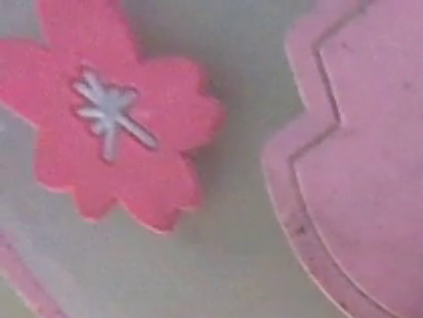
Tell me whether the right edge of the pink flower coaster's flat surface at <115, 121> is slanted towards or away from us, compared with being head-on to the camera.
towards us
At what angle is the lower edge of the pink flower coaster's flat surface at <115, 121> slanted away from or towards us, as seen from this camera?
1° towards us
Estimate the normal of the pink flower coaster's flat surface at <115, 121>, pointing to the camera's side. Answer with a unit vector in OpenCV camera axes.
[-0.34, 0.00, -0.94]
